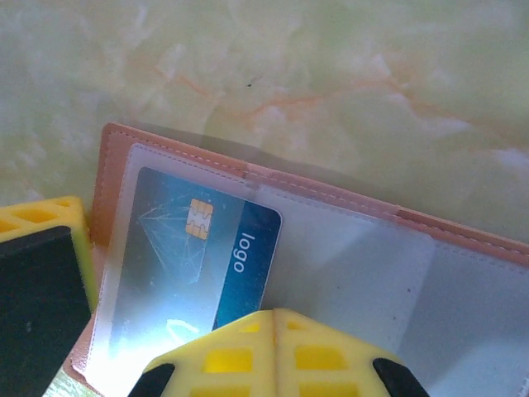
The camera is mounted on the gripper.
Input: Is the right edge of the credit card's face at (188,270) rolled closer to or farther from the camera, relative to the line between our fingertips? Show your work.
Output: Normal (right, down, forward): [-0.34, 0.10, -0.94]
Line between the fingertips: [1.00, -0.03, -0.02]
Result: Closer
